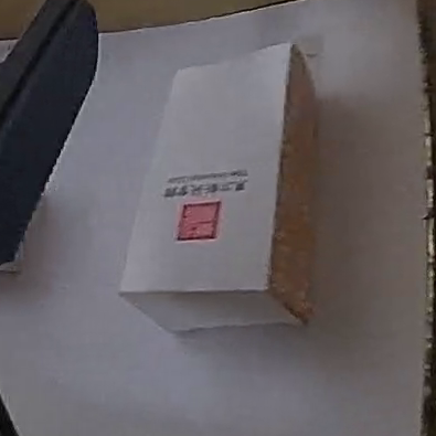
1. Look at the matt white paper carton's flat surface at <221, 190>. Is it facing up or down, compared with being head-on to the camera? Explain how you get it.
Normal (right, down, forward): x=-0.47, y=-0.45, z=-0.76
Result: up
